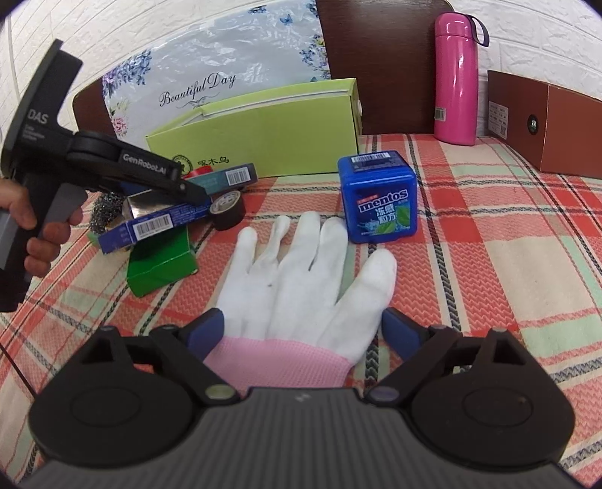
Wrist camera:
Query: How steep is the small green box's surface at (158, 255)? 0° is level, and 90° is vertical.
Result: 2 deg
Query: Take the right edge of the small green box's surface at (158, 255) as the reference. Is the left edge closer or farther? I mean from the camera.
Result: farther
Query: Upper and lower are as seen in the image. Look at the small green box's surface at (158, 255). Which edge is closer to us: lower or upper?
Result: lower
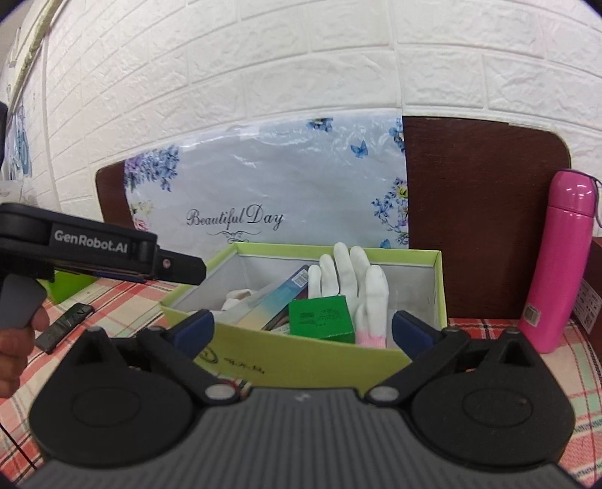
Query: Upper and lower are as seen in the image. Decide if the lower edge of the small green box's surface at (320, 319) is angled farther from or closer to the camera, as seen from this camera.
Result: closer
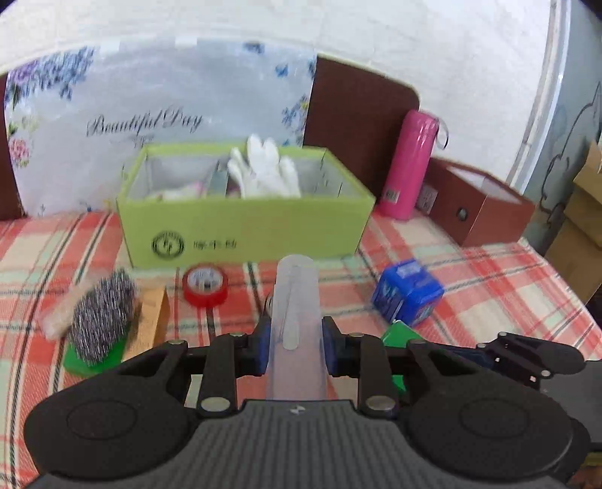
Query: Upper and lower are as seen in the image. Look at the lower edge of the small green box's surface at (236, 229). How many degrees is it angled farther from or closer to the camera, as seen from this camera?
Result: 37 deg farther
